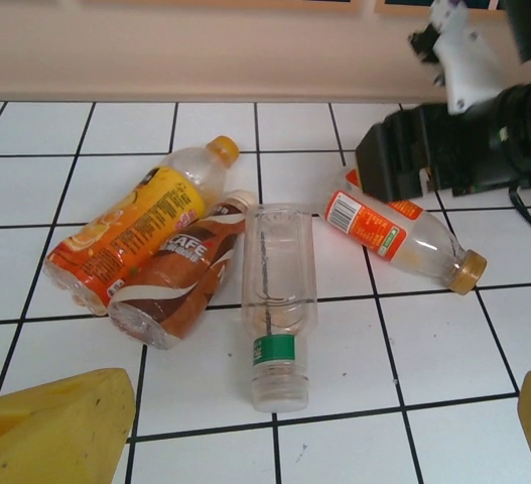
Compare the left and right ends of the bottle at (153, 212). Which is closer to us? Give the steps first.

Ends: right (233, 142); left (63, 292)
Axis, left to right (right, down, forward): (0.52, -0.66, 0.54)
Result: left

